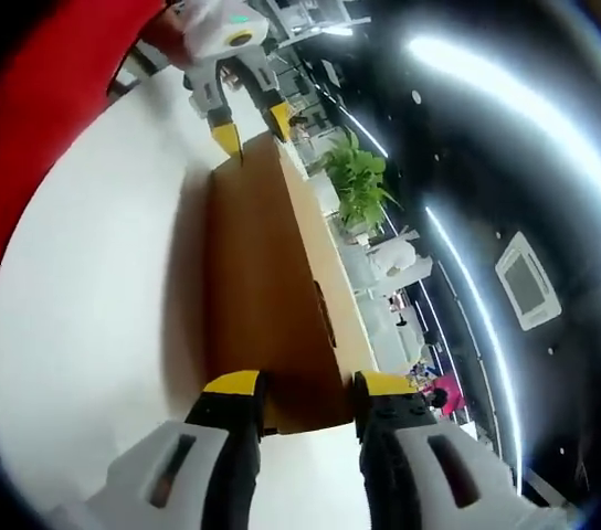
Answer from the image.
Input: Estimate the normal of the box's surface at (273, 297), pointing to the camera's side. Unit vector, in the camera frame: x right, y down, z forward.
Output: [-0.46, -0.40, -0.79]
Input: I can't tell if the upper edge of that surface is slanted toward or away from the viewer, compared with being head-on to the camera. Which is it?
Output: Away
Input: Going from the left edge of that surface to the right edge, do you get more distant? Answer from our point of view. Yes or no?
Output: No
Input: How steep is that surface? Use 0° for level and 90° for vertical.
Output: 87°
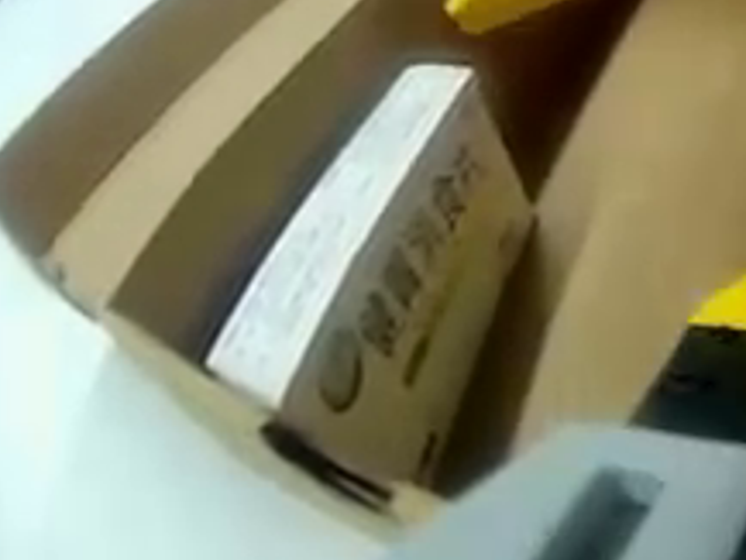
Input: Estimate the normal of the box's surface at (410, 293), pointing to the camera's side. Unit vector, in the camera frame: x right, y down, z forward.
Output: [0.77, 0.15, -0.63]
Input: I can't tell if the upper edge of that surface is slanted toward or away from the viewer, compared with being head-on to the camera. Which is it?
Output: Toward
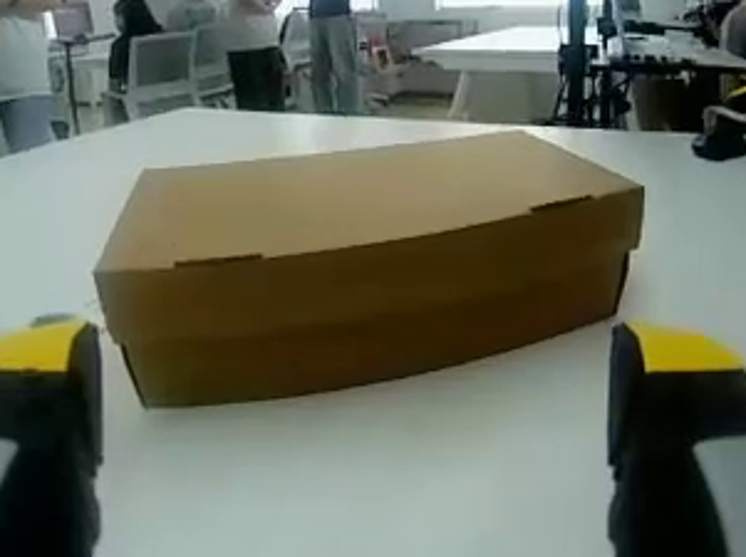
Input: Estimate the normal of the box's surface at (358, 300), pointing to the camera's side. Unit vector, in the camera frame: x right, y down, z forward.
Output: [0.26, 0.55, -0.79]
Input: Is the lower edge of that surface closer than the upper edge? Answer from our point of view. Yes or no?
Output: No
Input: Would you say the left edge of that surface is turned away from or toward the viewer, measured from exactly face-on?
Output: Toward
